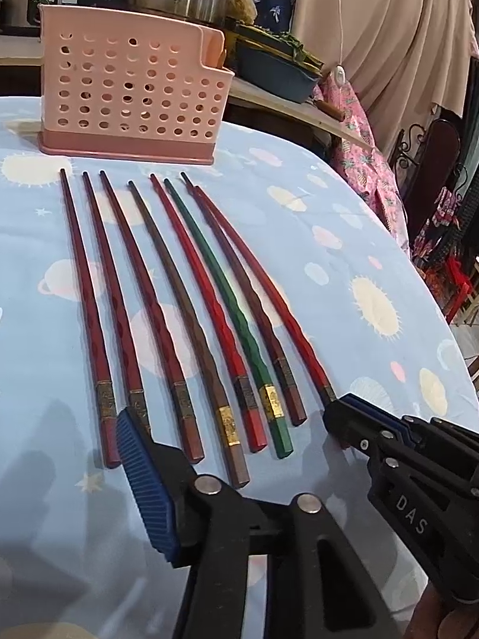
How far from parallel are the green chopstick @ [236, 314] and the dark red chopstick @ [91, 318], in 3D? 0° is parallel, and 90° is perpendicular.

0°

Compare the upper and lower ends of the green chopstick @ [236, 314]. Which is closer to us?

lower

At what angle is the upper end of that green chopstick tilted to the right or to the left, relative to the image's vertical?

24° left

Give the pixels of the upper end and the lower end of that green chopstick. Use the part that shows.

[164, 179] and [287, 457]

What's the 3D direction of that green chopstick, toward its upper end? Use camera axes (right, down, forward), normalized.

[-0.37, -0.78, 0.51]

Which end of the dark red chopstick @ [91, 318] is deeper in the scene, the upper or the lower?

upper

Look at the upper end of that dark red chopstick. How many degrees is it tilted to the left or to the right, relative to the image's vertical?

10° left

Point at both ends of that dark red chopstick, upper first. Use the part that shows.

[61, 169] and [114, 467]

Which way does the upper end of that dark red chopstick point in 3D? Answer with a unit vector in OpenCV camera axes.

[-0.37, -0.78, 0.50]

